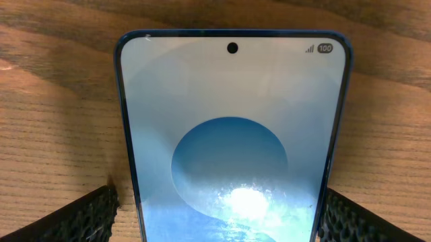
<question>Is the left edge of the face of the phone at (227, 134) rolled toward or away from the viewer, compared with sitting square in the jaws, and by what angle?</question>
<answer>0 degrees</answer>
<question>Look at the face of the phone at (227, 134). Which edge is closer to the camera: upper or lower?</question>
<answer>the upper edge</answer>
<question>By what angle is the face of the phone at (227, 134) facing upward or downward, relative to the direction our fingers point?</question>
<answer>7 degrees upward</answer>
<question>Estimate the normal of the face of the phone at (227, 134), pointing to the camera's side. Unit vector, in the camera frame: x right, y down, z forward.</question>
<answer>x=-0.01, y=0.32, z=-0.95</answer>
